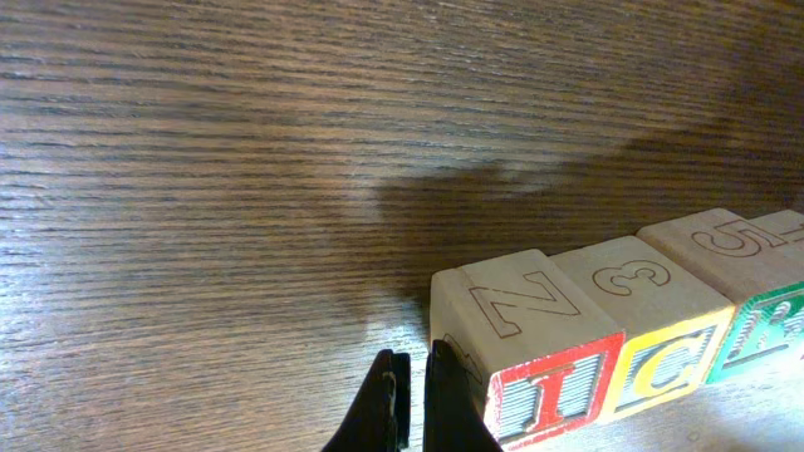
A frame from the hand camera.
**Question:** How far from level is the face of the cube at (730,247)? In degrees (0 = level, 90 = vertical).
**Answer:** 89°

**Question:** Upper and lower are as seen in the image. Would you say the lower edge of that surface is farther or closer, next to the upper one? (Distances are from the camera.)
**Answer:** Closer

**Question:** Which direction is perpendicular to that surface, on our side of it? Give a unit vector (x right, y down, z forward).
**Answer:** (-0.06, -0.84, -0.55)

